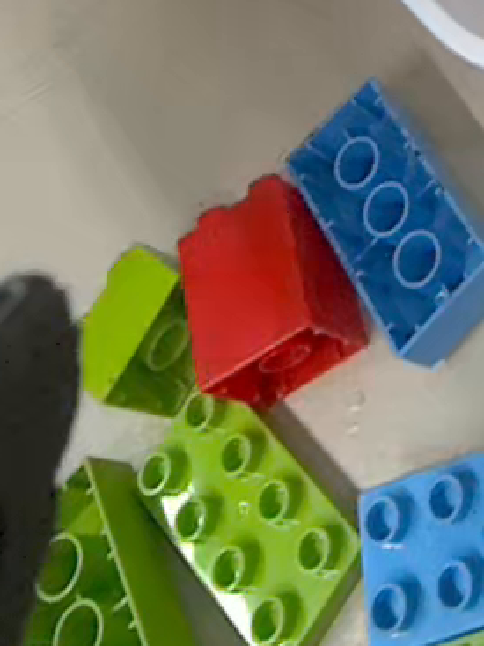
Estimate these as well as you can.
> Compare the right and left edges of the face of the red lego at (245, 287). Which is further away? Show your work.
Normal (right, down, forward): [-0.53, -0.20, -0.83]
Result: left
